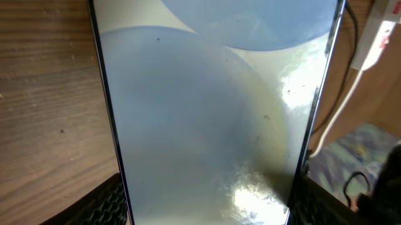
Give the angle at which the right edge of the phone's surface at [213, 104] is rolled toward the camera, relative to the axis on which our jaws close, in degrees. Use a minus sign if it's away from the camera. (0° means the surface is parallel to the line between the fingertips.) 0
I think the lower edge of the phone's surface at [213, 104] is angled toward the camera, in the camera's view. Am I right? No.
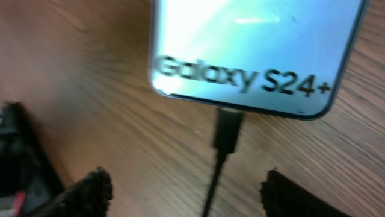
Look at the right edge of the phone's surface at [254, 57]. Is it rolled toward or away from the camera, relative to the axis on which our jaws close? Toward the camera.
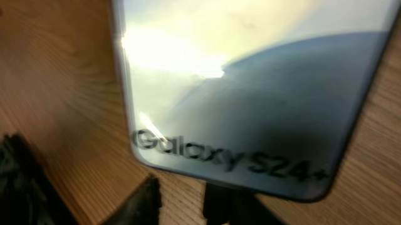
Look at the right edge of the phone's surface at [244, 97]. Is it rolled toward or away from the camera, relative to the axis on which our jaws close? Toward the camera.
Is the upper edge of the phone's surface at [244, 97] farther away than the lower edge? No.
